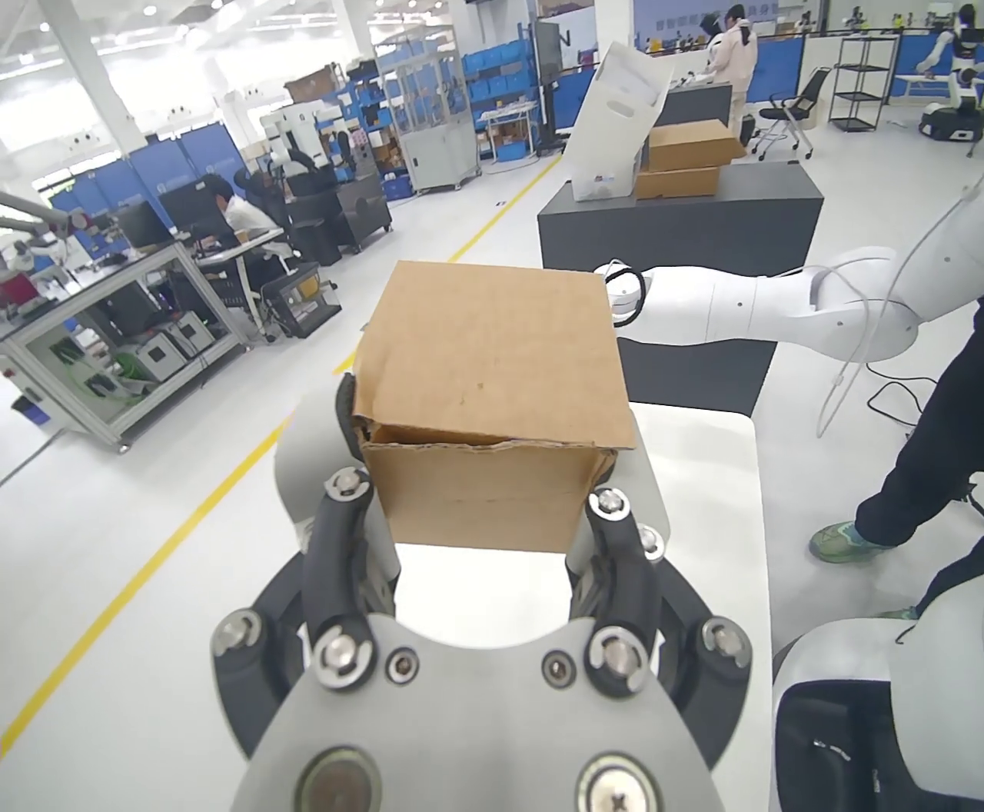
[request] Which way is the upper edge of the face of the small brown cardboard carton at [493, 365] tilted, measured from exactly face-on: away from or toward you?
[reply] away from me
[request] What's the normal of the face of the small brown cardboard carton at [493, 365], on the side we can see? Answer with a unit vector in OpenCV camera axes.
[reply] [0.04, -0.59, -0.81]
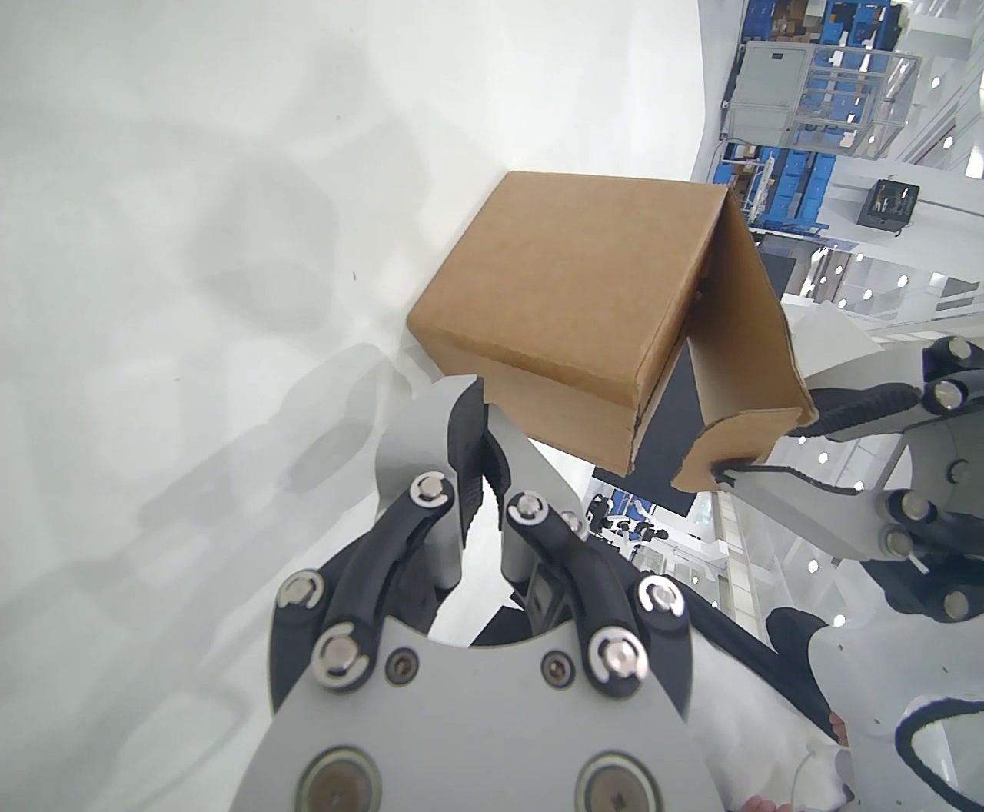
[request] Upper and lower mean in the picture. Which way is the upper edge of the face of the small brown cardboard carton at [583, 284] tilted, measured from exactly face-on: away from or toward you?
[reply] away from me
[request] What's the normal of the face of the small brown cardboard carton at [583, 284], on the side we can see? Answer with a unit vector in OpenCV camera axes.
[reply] [-0.23, -0.43, -0.88]
